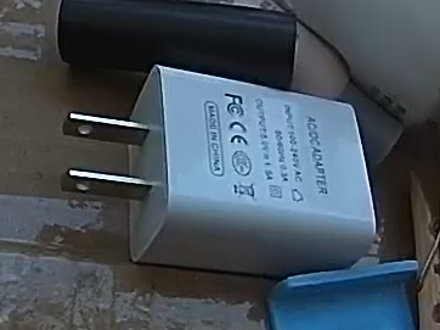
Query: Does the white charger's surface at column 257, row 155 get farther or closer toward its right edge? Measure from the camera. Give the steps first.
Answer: Normal (right, down, forward): [0.37, -0.53, -0.76]
Result: farther
